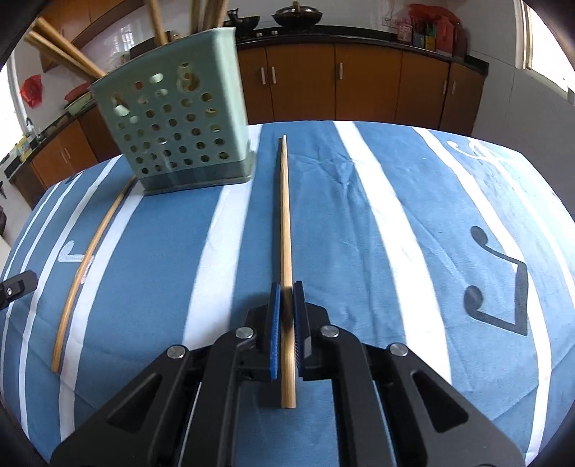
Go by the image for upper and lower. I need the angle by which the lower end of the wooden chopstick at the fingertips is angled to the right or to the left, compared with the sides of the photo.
Right by 1 deg.
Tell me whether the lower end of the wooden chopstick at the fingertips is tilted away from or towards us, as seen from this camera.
Towards.
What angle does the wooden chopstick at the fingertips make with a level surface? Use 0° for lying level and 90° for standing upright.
1 deg.
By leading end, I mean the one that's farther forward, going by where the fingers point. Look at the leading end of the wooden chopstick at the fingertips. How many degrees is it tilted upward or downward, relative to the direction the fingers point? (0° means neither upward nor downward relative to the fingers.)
Up by 36 deg.
